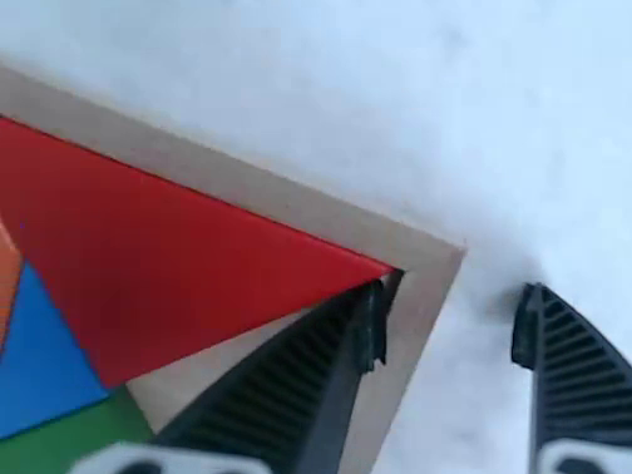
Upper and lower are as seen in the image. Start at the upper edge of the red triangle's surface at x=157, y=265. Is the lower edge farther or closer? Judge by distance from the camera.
Farther
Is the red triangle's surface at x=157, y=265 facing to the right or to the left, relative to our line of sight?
To the left
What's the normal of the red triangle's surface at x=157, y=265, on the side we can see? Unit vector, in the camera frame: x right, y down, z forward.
[-0.22, 0.36, -0.91]
